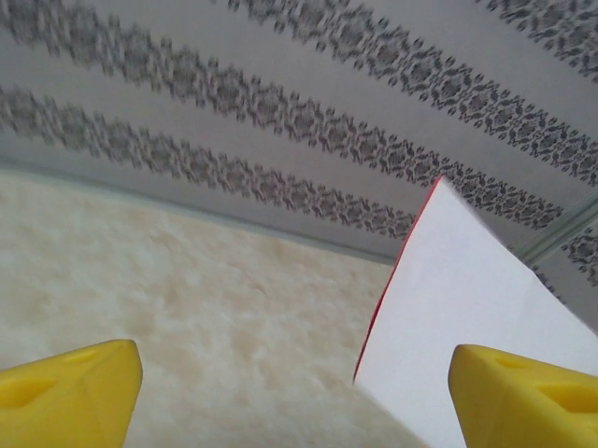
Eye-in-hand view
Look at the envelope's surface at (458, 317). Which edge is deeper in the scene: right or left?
The right edge
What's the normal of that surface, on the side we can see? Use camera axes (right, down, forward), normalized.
[0.43, -0.27, -0.86]
